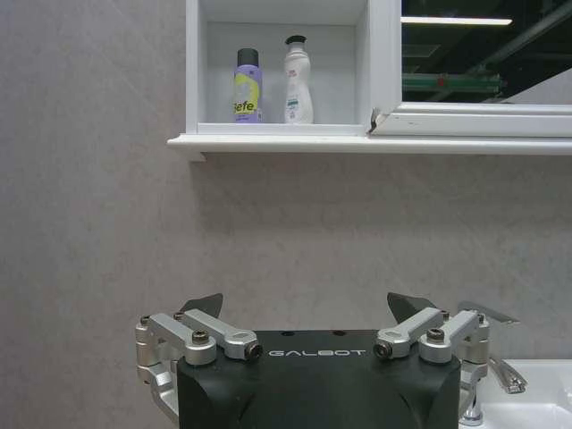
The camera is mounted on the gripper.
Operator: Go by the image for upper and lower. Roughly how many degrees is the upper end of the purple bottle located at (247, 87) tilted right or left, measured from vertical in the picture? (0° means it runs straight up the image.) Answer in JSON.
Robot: {"direction": "none", "degrees": 0}
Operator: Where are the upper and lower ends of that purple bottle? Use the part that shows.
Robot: (248, 48) and (247, 123)
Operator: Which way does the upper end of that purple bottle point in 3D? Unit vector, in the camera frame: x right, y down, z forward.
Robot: (0.00, -1.00, 0.05)
